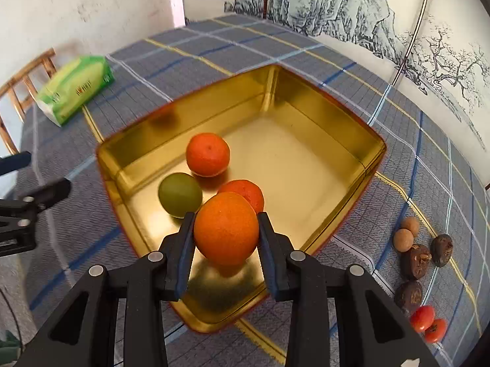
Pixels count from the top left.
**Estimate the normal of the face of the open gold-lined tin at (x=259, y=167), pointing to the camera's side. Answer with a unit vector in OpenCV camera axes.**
(0.09, -0.47, -0.88)

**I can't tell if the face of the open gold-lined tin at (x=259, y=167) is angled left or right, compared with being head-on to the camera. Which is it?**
Right.

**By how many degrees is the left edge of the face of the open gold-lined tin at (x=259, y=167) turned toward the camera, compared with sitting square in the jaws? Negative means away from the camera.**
0

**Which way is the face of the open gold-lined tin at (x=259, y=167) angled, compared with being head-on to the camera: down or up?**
Up.

